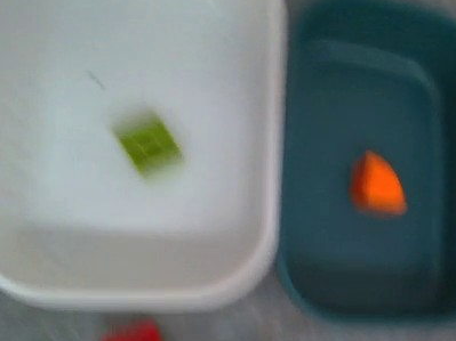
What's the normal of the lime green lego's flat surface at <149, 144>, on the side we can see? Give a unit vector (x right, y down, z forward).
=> x=0.02, y=-0.19, z=-0.98
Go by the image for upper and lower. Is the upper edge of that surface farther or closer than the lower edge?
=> farther
